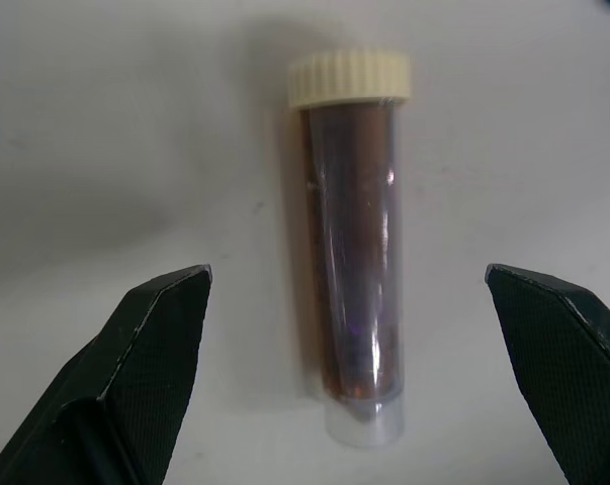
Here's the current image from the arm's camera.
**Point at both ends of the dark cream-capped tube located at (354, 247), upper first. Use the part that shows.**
(342, 50) and (366, 446)

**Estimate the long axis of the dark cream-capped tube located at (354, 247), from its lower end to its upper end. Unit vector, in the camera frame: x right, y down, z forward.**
[-0.09, -0.97, -0.23]

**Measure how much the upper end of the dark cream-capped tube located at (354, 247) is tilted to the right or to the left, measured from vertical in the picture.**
3 degrees to the left.

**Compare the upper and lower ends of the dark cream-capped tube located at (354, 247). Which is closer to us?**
The upper end.

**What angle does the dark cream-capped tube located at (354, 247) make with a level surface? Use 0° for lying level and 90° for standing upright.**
0 degrees.

